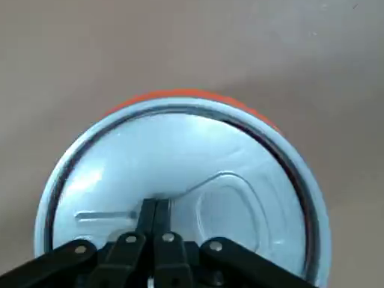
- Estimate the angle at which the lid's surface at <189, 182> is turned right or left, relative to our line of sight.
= 0°.
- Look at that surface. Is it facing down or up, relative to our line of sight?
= Down.
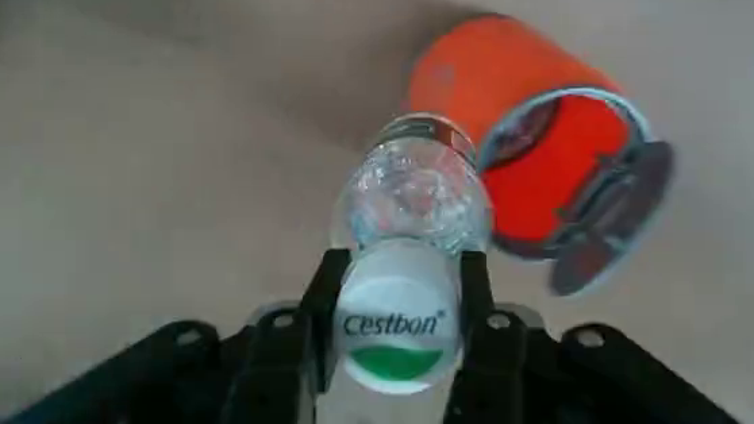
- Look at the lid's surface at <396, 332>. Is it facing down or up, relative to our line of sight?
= Down.
